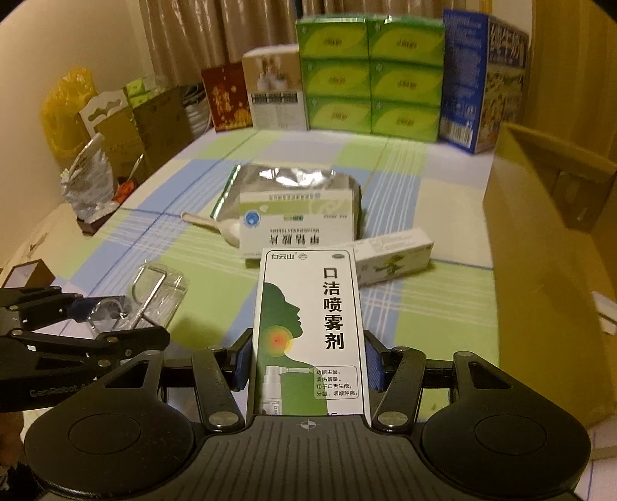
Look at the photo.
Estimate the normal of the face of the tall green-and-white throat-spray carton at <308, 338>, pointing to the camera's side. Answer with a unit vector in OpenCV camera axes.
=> [0.00, -0.66, -0.75]
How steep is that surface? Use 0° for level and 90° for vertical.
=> 7 degrees
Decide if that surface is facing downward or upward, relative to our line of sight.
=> up
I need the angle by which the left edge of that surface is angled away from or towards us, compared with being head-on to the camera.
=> 0 degrees
